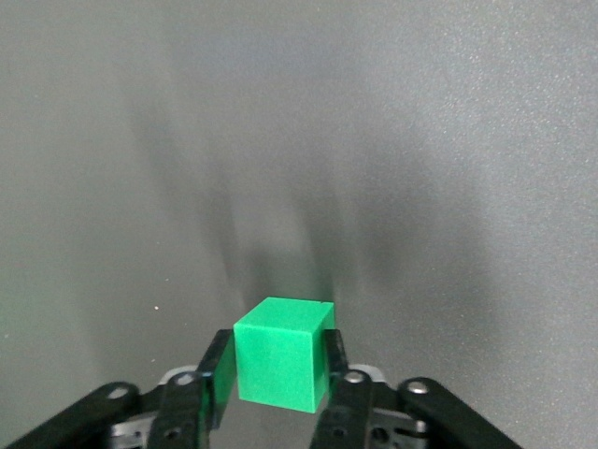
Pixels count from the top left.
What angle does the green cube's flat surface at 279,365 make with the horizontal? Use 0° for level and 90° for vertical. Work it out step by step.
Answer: Normal (right, down, forward): x=-0.30, y=0.10, z=-0.95
Up: x=-0.33, y=0.15, z=-0.93
Result: 3°
